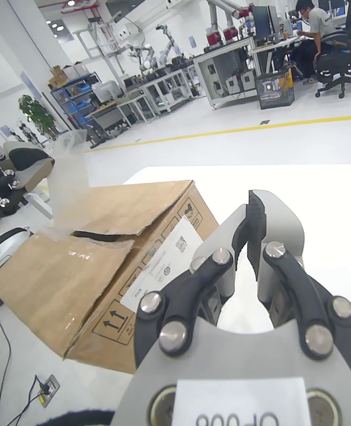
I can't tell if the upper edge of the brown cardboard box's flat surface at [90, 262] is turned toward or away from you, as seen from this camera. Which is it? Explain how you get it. Normal (right, down, forward): [-0.49, -0.68, -0.54]
Result: Away from me.
